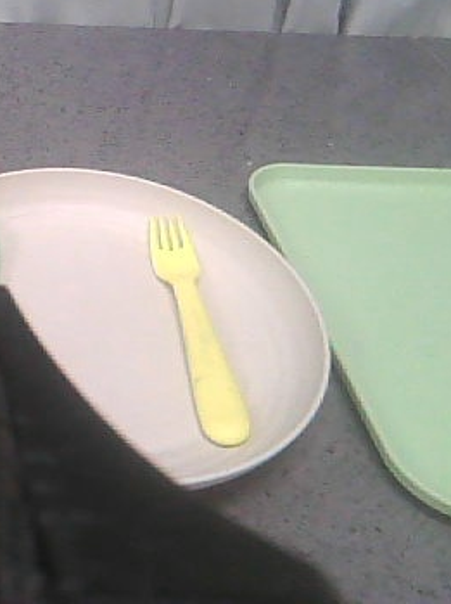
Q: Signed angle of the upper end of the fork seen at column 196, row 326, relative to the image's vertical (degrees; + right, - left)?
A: -17
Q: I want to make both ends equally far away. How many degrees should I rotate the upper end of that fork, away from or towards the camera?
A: Turn it towards the camera by 45 degrees.
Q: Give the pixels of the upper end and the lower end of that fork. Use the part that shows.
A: column 162, row 215 and column 233, row 445
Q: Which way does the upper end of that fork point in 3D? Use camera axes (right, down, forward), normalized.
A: [-0.22, -0.67, 0.71]
